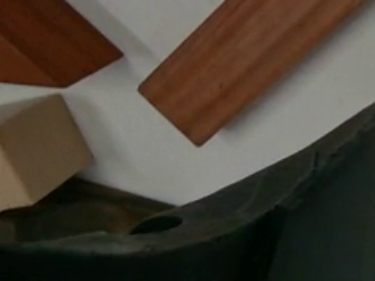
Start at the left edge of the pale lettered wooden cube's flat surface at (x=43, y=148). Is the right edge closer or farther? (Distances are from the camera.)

farther

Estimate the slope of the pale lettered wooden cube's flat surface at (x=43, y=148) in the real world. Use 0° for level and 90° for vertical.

89 deg

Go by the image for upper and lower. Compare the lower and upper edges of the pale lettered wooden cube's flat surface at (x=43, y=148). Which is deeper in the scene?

upper

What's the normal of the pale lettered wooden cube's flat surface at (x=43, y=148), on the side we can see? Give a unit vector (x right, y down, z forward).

x=0.76, y=-0.15, z=-0.63

